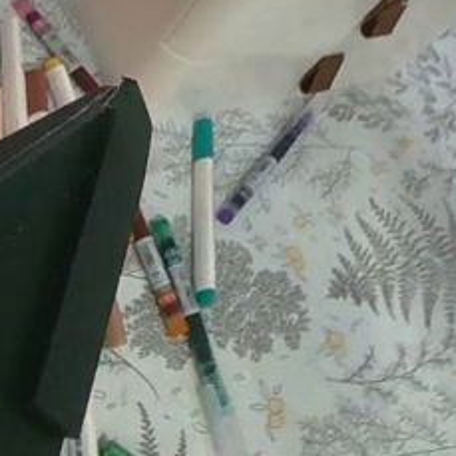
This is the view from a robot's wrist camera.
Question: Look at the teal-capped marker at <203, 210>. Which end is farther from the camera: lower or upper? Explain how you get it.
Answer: Ends: upper <202, 118>; lower <204, 306>
Axis, lower to upper (right, down, forward): [-0.05, -0.91, 0.42]
Result: Upper.

